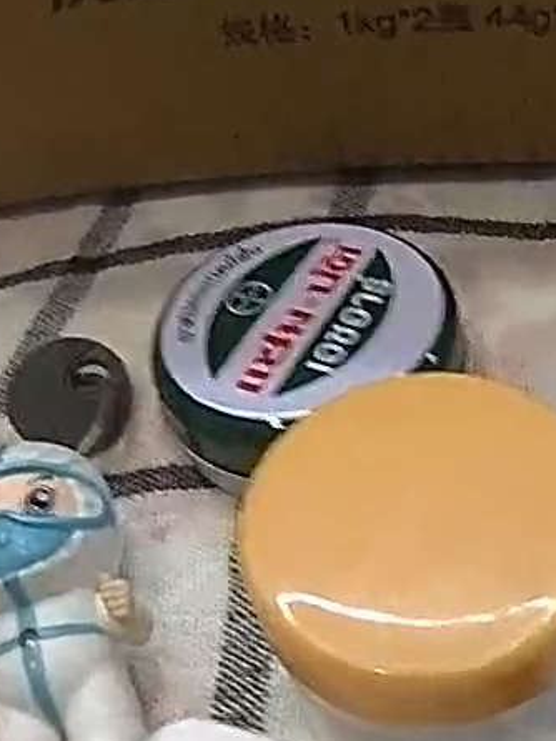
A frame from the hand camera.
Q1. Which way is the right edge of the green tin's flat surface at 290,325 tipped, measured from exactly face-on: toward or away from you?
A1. Toward me

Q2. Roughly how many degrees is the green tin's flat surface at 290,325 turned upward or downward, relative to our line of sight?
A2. 46° upward

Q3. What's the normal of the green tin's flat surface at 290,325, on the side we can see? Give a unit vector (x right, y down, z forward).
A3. [-0.19, -0.68, -0.71]

